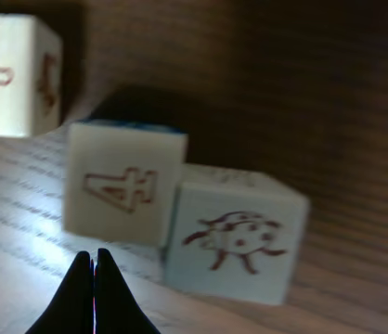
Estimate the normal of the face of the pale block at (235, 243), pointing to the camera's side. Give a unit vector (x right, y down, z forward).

(0.20, 0.18, -0.96)

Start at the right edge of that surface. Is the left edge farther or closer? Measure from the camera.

Closer.

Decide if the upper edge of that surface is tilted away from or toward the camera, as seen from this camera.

Toward.

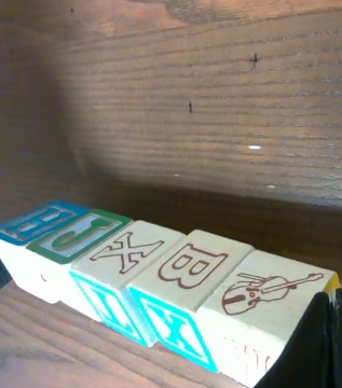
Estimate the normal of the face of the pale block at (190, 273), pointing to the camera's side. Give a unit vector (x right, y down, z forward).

(-0.29, -0.85, -0.44)

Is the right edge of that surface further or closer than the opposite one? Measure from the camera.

Closer.

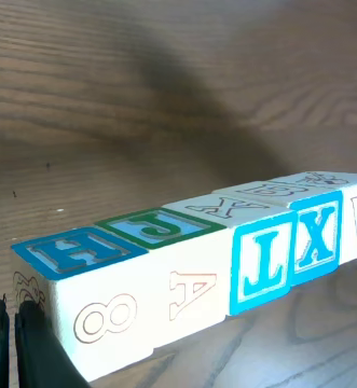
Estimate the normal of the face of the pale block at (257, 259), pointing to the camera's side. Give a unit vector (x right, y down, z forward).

(0.75, 0.10, -0.65)

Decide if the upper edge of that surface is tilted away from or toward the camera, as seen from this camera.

Toward.

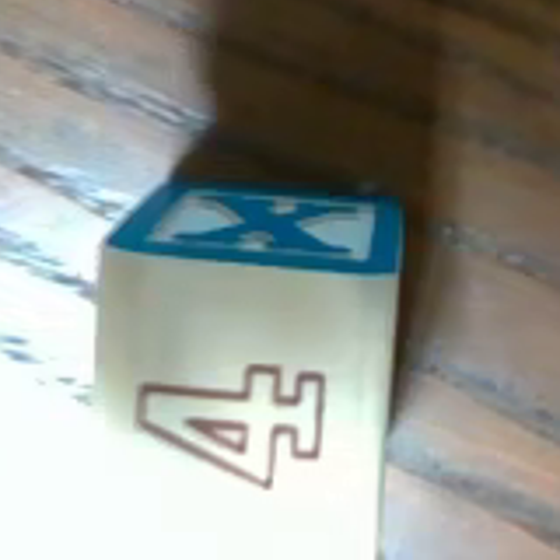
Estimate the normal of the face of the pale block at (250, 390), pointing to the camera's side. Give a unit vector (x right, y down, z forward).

(-0.12, 0.22, -0.97)

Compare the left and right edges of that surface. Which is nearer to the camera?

Right.

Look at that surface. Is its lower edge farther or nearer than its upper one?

Farther.

